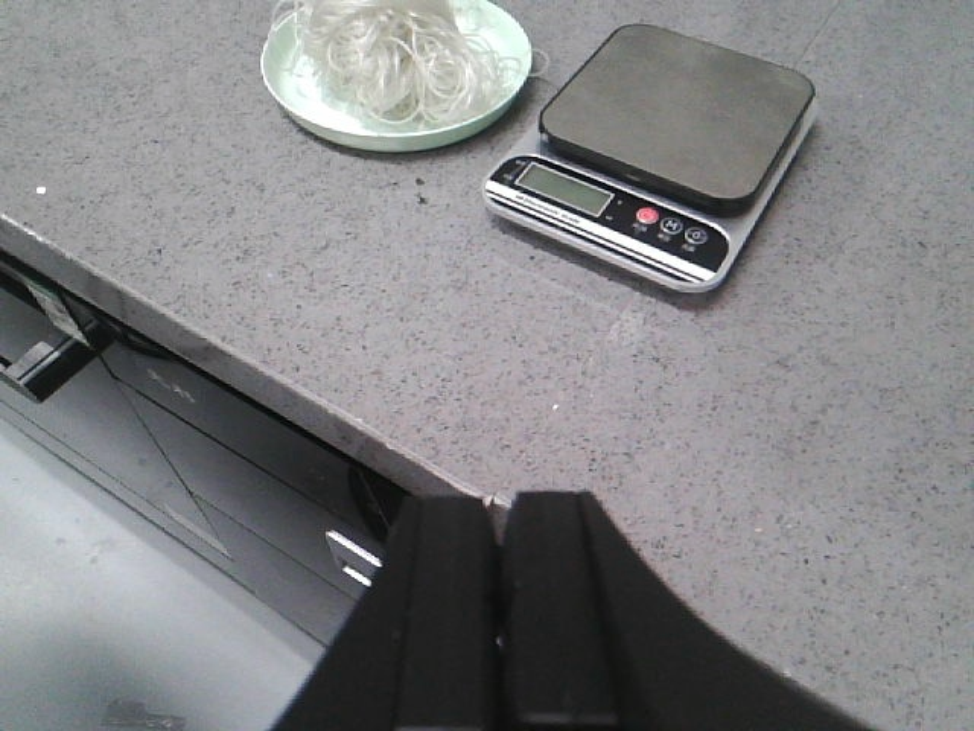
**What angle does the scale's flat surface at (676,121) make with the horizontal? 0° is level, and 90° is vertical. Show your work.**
Normal (right, down, forward): [0.02, -0.57, -0.82]
Up: [0.02, -0.59, -0.81]
Result: 1 deg

